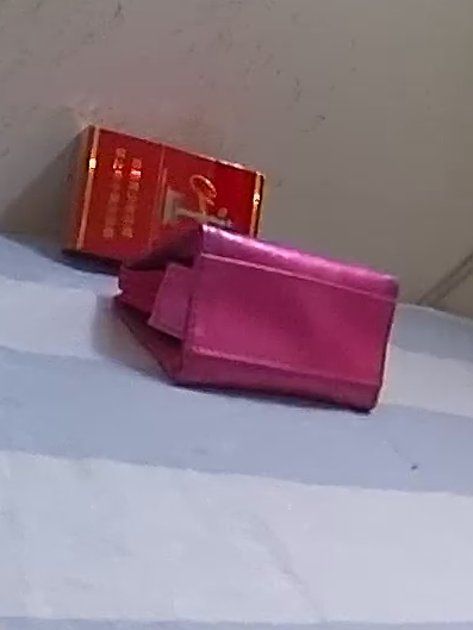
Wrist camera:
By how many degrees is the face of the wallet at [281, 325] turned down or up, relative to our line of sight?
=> 9° down.
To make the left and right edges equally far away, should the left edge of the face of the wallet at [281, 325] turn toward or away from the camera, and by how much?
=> Turn it 34° away from the camera.
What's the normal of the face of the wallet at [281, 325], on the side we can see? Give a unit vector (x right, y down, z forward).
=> (0.52, 0.11, -0.85)
